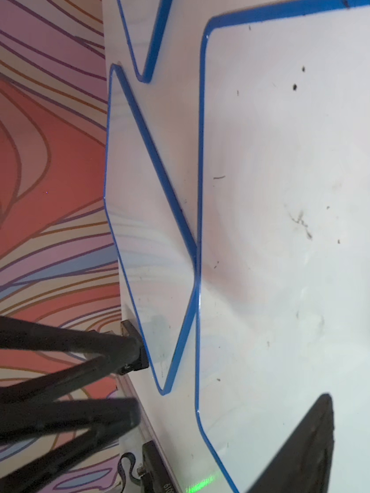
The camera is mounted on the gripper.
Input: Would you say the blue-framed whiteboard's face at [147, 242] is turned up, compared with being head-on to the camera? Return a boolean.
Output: false
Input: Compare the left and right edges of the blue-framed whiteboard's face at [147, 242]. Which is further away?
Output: left
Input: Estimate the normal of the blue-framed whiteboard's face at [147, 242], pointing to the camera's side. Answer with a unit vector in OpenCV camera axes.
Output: [-0.96, 0.10, -0.27]
